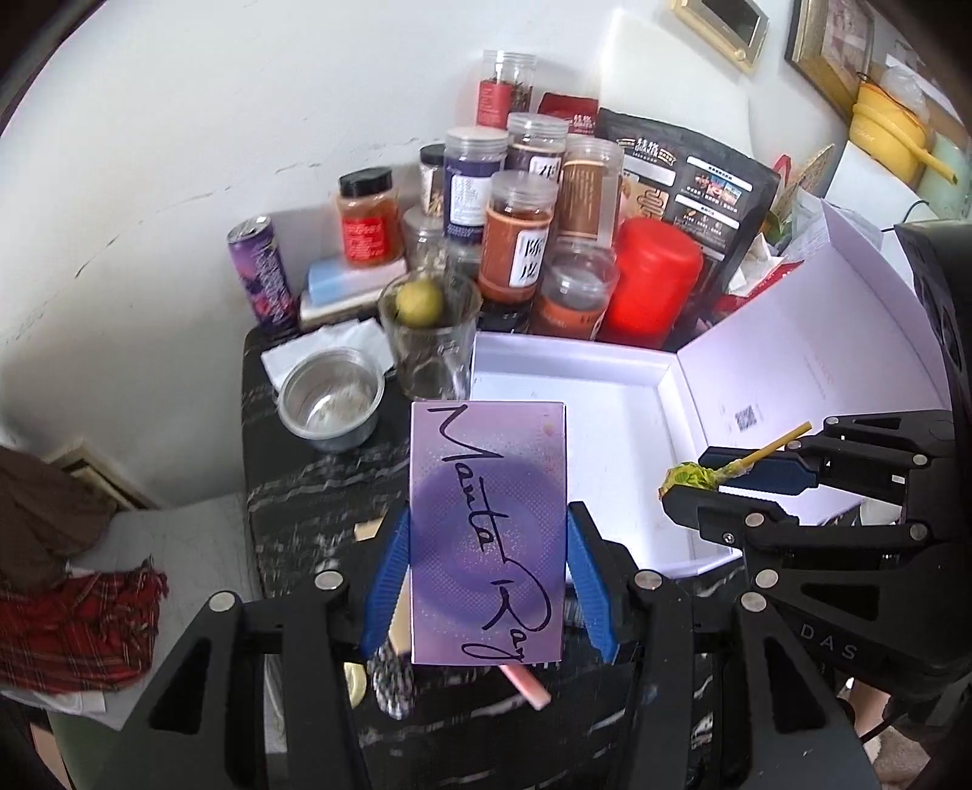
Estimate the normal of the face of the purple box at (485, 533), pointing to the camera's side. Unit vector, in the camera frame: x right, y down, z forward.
x=0.03, y=-0.24, z=-0.97
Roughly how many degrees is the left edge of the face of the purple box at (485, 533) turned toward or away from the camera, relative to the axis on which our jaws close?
Toward the camera by 1 degree
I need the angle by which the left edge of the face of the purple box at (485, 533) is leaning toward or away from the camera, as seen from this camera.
Toward the camera by 2 degrees
